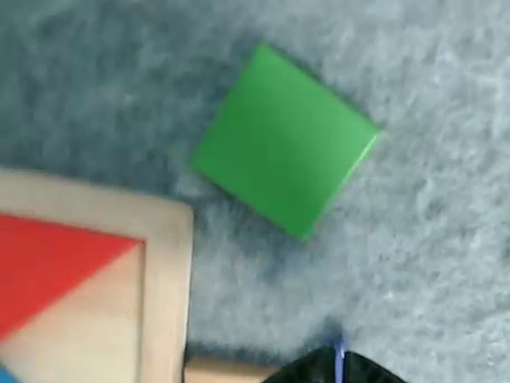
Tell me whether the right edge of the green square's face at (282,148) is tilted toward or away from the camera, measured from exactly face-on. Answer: Toward the camera
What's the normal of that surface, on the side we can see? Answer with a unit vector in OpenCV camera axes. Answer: (-0.23, 0.17, -0.96)
